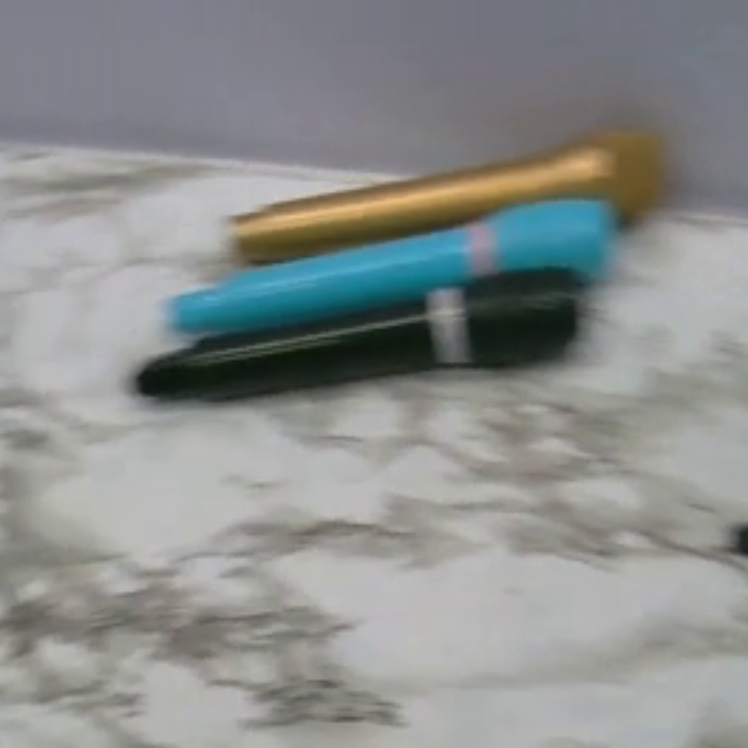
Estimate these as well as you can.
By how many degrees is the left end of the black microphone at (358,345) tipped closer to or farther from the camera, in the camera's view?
Farther by 8 degrees.
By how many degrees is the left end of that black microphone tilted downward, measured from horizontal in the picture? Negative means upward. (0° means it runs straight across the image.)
10
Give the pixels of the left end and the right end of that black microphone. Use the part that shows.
(135,385) and (584,306)
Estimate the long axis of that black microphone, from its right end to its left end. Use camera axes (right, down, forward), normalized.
[-0.98, 0.16, 0.12]
